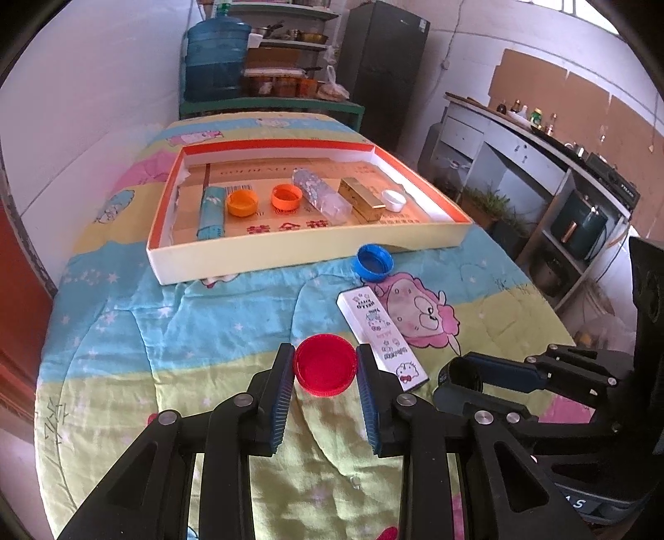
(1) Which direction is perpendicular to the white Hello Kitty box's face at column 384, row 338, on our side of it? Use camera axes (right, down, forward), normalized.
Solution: x=0.19, y=-0.71, z=-0.67
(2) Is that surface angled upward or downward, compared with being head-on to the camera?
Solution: Up
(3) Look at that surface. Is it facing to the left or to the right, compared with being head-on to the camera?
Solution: Right
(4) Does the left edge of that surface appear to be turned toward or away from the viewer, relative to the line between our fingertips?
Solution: Toward
